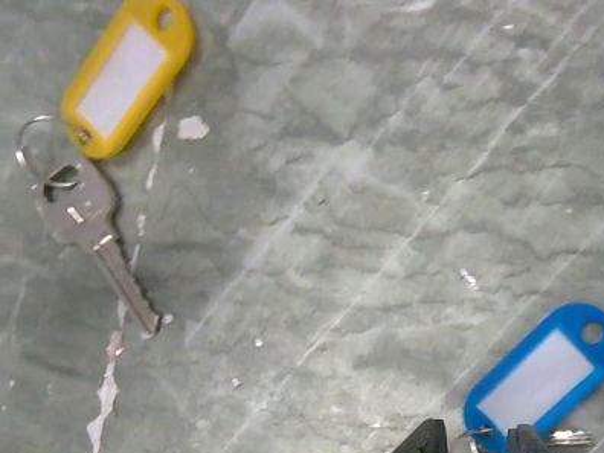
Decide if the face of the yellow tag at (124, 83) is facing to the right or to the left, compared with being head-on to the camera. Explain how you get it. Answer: Normal (right, down, forward): [-0.47, -0.08, -0.88]
Result: Left
